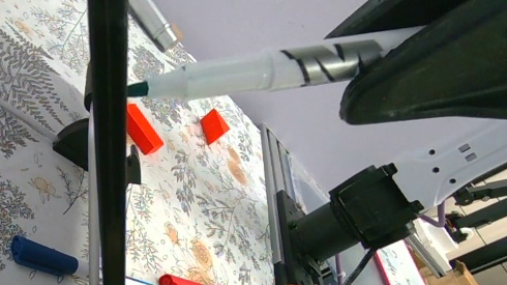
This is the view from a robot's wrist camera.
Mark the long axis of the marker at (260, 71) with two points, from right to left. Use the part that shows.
(420, 45) and (127, 93)
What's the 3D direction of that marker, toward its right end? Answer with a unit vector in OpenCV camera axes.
x=0.92, y=-0.14, z=0.38
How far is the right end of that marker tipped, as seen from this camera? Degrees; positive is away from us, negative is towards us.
26
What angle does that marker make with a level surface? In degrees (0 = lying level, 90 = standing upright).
44 degrees.
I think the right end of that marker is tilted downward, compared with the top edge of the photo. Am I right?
No.
